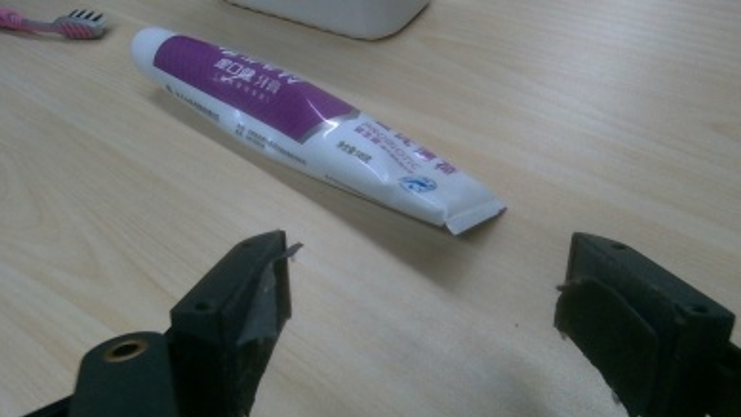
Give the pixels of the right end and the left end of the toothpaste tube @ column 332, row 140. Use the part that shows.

column 496, row 224 and column 134, row 40

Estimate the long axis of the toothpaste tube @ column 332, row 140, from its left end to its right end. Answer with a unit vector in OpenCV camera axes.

[0.79, 0.45, -0.42]

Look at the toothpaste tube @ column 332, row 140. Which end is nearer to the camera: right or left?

The right end

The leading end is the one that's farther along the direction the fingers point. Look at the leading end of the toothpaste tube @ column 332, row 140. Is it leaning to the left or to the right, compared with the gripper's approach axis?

To the left

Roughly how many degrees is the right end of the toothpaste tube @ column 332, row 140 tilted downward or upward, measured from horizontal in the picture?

27° downward

